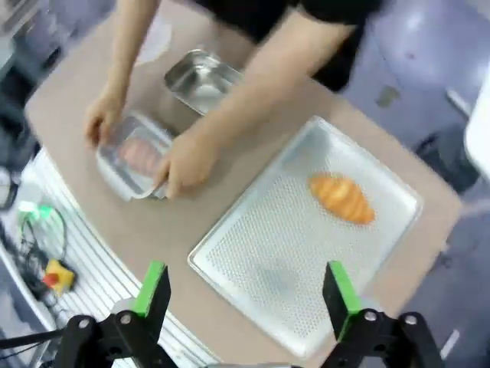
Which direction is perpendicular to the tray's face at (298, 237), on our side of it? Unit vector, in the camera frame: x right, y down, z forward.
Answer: [-0.11, -0.26, -0.96]
